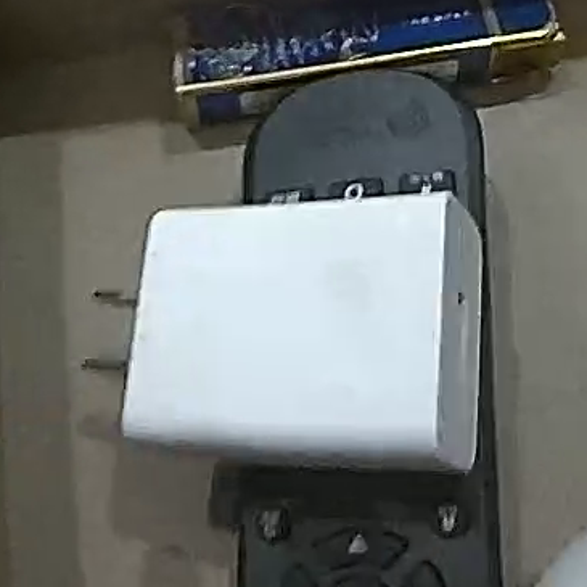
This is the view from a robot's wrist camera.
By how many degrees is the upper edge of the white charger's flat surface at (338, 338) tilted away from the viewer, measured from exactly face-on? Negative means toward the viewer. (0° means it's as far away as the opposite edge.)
11
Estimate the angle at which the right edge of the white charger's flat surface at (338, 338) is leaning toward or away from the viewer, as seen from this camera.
2 degrees toward the viewer
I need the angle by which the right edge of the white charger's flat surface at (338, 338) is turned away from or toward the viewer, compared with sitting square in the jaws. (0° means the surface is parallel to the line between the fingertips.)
4 degrees toward the viewer
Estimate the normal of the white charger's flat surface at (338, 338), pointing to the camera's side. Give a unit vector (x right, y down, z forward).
(-0.08, -0.24, -0.97)
